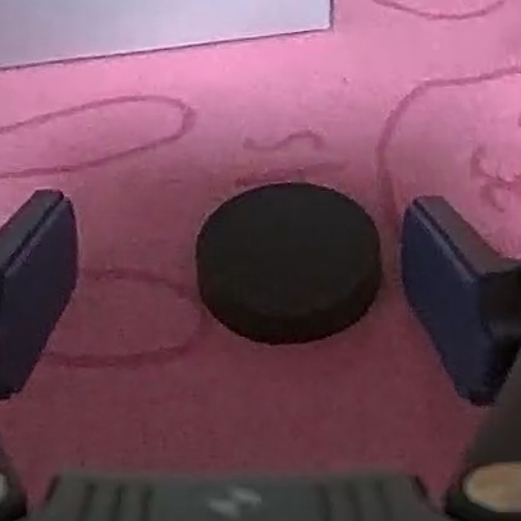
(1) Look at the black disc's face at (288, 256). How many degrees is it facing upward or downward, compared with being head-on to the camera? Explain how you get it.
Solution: Normal (right, down, forward): [-0.05, -0.66, -0.75]
Result: Upward by 42°
